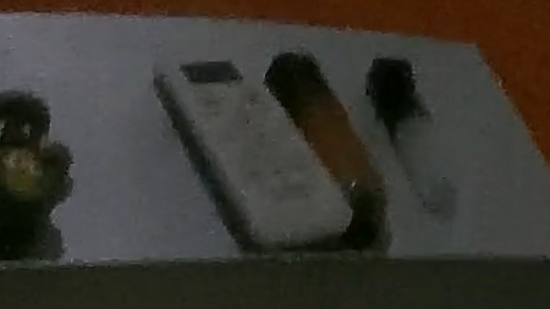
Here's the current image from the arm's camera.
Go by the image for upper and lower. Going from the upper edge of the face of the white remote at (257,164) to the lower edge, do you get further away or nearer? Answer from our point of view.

nearer

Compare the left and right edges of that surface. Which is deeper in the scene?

right

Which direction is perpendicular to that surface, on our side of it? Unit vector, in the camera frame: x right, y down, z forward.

[0.21, -0.74, -0.64]

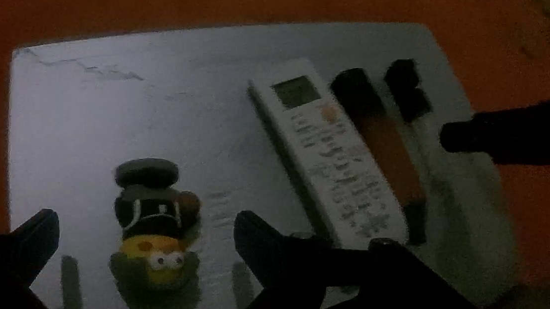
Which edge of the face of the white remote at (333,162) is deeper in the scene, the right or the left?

right

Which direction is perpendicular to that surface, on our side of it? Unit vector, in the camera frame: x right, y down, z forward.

[0.27, -0.42, -0.86]

